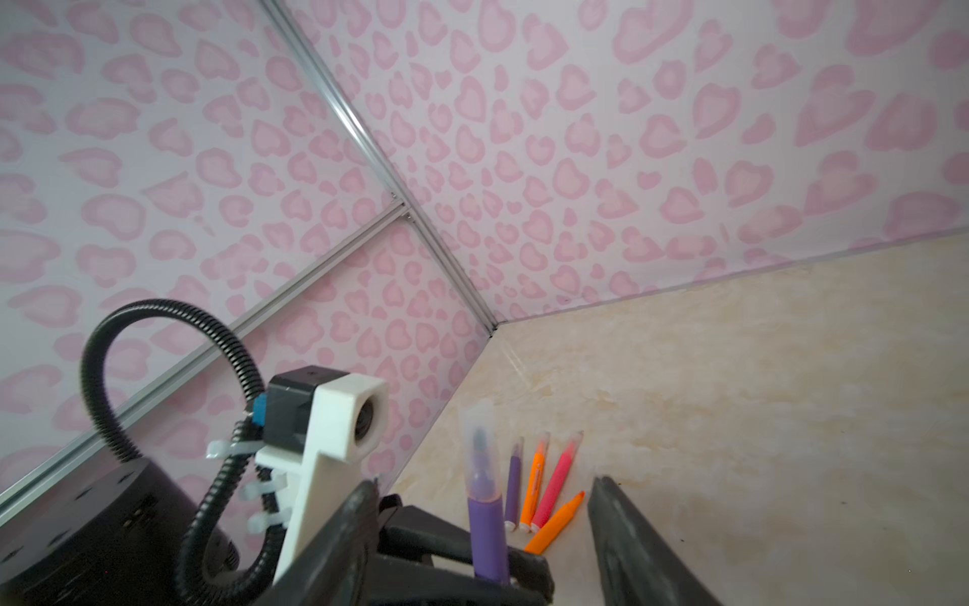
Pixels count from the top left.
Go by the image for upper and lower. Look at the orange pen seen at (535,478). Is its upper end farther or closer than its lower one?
farther
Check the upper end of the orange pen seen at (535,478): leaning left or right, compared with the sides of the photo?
right
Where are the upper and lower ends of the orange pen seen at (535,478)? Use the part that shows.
(545,431) and (524,531)
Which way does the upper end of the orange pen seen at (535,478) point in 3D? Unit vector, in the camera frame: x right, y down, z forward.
x=0.32, y=-0.50, z=0.80
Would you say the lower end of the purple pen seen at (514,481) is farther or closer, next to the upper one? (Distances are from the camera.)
closer
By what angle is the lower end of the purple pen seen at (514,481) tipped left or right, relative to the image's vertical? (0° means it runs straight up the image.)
5 degrees left
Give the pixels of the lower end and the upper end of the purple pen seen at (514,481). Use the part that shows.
(510,531) and (518,436)
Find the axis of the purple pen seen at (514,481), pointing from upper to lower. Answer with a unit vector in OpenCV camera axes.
x=-0.16, y=0.42, z=-0.89
